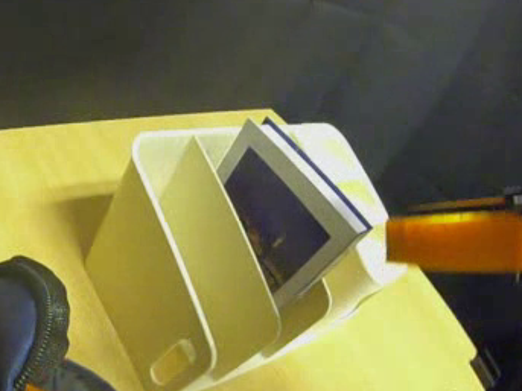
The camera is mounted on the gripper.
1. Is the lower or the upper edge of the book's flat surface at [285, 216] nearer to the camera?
upper
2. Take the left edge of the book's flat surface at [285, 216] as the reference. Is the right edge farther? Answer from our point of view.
no
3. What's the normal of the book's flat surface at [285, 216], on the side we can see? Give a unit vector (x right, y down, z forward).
x=-0.64, y=0.10, z=-0.76
